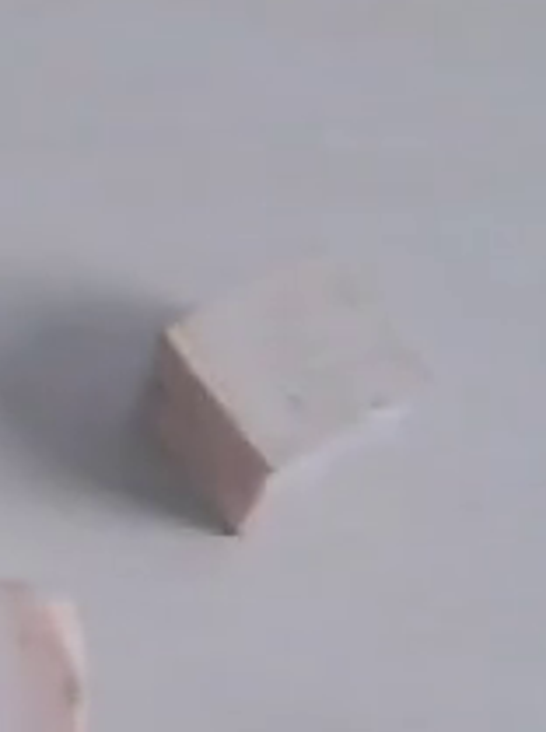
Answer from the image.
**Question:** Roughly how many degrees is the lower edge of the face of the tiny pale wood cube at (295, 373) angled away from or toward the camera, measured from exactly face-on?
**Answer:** 27° toward.

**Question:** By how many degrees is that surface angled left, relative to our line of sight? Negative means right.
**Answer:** -12

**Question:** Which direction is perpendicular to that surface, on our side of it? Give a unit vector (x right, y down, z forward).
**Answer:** x=0.18, y=-0.44, z=-0.88

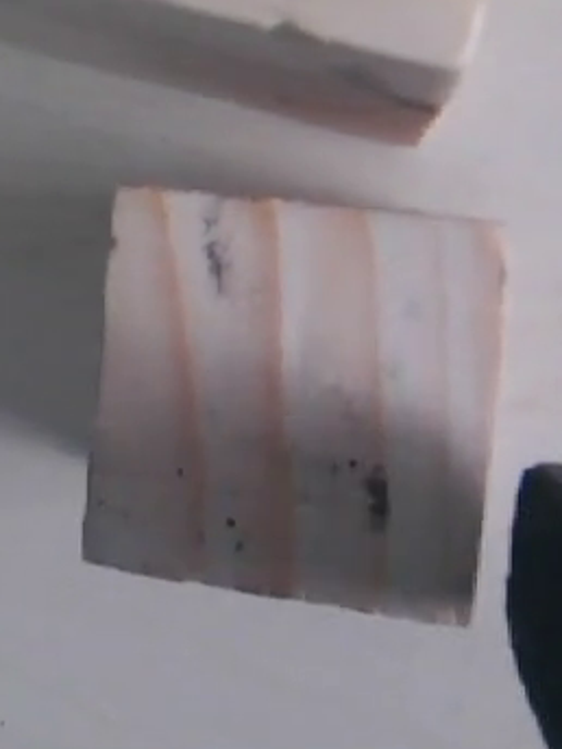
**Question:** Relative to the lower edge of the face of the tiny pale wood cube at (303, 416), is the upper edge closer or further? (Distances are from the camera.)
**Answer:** Closer.

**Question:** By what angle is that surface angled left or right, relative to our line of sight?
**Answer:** 3° left.

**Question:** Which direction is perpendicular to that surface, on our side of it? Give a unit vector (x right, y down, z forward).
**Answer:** x=-0.07, y=0.13, z=-0.99

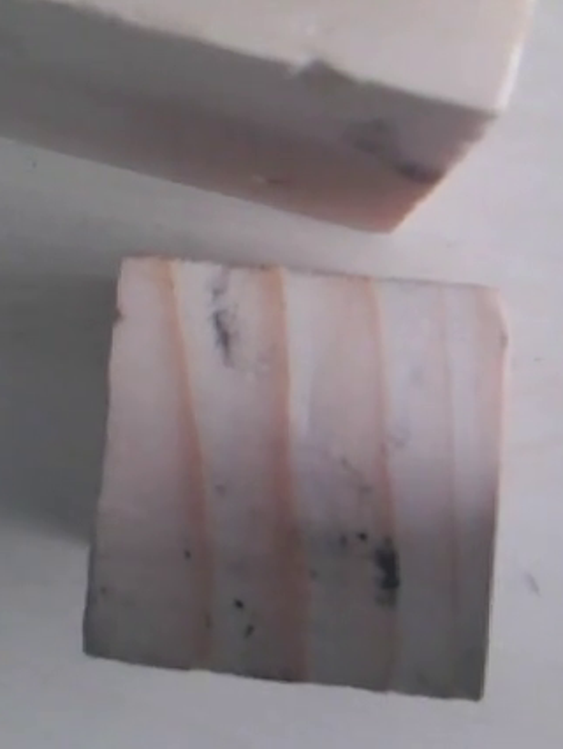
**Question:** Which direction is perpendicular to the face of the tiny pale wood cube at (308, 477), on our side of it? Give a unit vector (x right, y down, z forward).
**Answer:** x=0.00, y=0.03, z=-1.00

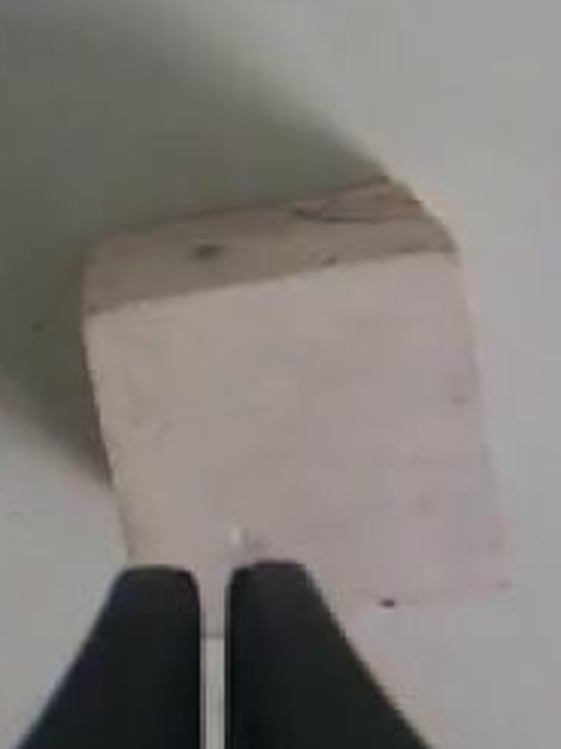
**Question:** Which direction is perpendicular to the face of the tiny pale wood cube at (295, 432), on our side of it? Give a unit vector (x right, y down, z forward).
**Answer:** x=0.08, y=0.25, z=-0.96

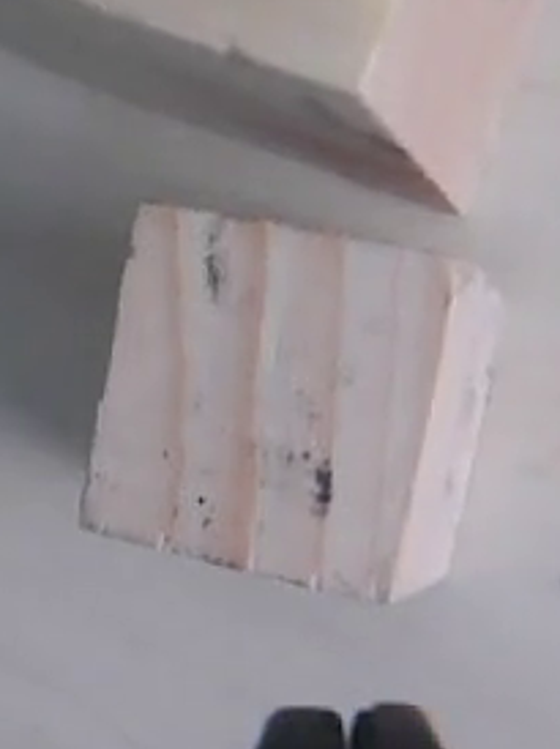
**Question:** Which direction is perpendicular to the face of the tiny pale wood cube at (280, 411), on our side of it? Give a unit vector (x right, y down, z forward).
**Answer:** x=-0.29, y=-0.06, z=-0.95

